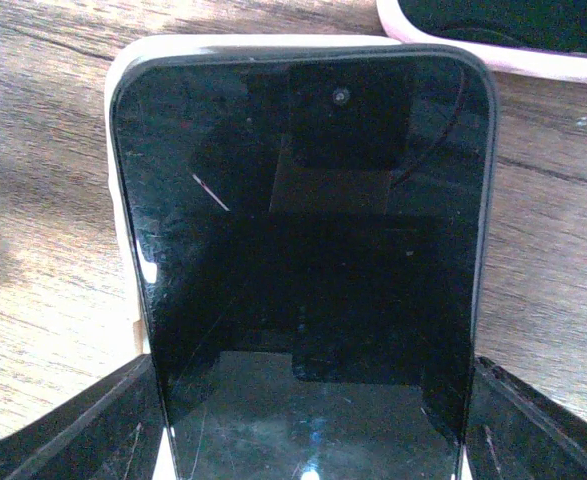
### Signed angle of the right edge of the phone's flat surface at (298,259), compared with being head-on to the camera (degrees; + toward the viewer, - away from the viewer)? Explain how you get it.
Normal (right, down, forward): x=-0.09, y=0.23, z=-0.97
Result: 5

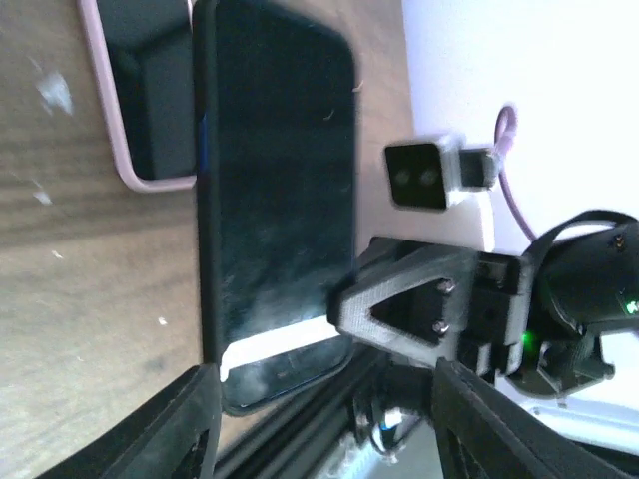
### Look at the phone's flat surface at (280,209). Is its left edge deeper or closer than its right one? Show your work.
Normal (right, down, forward): x=0.69, y=0.08, z=-0.72
Result: Closer.

